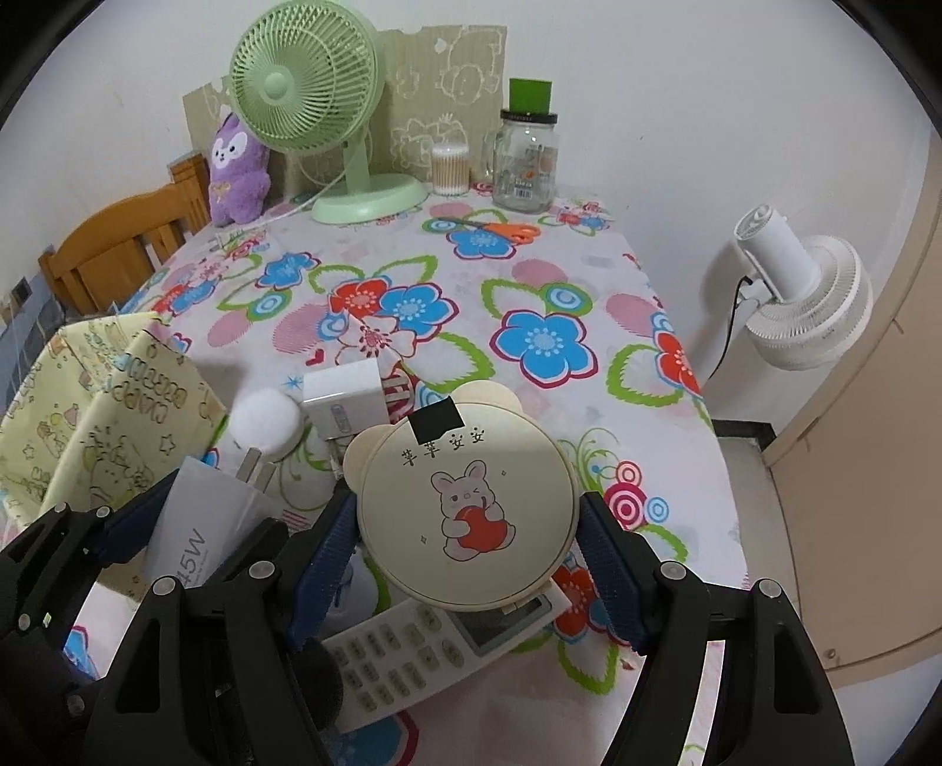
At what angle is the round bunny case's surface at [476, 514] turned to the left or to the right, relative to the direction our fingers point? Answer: to the left by 1 degree
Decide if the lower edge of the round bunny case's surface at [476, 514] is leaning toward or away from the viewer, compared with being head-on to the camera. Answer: toward the viewer
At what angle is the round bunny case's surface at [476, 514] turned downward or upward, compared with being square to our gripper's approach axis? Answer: upward by 45 degrees
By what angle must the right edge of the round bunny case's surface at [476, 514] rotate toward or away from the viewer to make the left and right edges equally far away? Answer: turn it toward the viewer by 1 degree
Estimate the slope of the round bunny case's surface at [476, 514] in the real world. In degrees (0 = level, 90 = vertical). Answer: 8 degrees
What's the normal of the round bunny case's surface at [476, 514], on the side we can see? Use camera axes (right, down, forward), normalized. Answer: (0.00, -0.55, -0.84)
